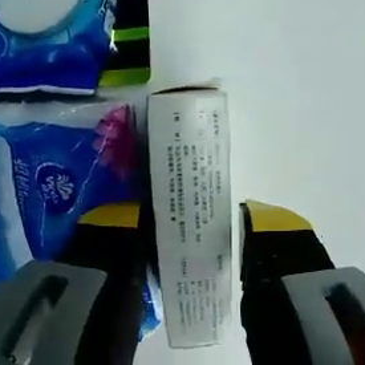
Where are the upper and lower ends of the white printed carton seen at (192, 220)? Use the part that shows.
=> (186, 88) and (199, 347)
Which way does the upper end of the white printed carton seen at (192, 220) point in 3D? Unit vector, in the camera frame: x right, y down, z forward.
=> (-0.05, -0.96, -0.26)
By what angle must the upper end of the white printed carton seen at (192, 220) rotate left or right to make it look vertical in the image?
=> Turn it 3° right.
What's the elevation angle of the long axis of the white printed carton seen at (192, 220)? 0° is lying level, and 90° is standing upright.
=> 0°.
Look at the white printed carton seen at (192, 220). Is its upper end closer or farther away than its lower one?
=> Closer.
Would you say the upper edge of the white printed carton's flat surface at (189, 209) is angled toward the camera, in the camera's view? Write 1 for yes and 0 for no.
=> 1
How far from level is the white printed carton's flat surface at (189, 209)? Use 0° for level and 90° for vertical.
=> 1°.
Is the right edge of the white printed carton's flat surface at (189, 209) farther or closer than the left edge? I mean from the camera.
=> Farther.
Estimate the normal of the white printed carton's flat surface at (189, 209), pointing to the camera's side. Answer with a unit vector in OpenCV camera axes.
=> (0.11, 0.26, -0.96)
